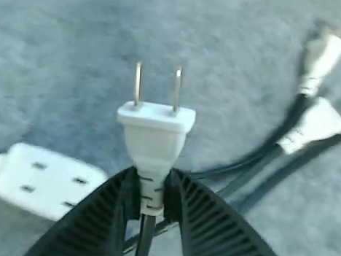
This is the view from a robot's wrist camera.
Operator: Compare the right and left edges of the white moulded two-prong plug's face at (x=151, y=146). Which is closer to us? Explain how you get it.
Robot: Normal (right, down, forward): [-0.25, 0.52, -0.82]
Result: right
